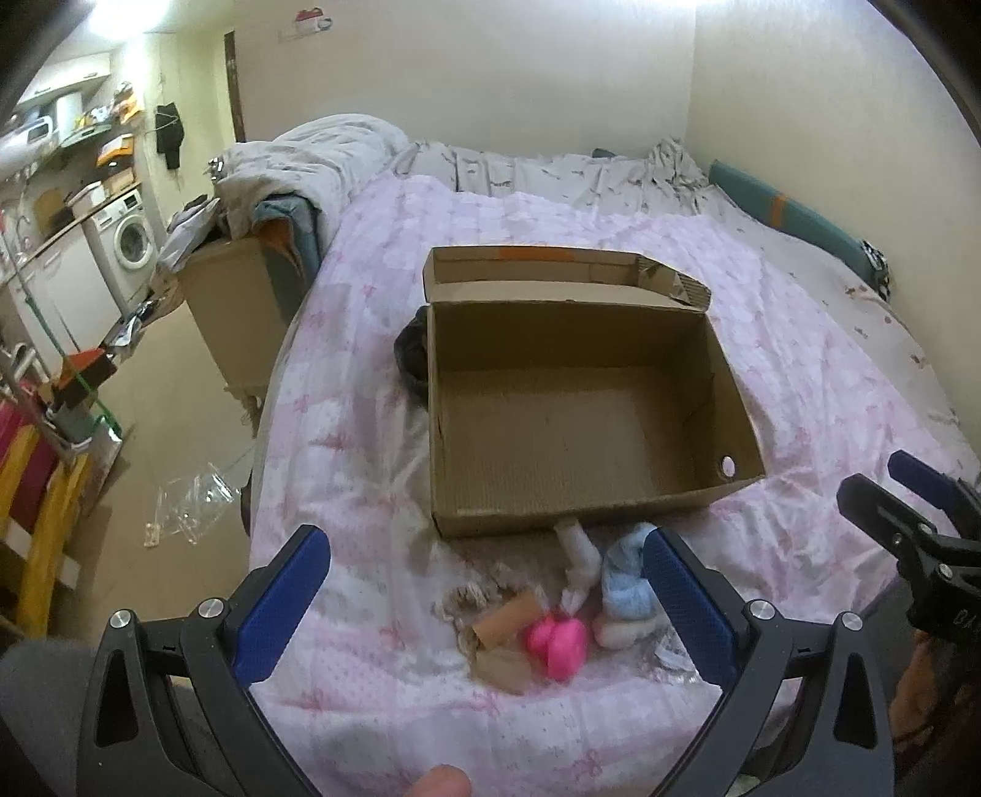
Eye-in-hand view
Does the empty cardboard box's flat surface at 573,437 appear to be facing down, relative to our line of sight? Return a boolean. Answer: false
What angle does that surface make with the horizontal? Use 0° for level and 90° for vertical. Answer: 12 degrees
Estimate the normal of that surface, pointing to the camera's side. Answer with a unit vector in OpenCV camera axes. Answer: [0.07, -0.53, -0.85]
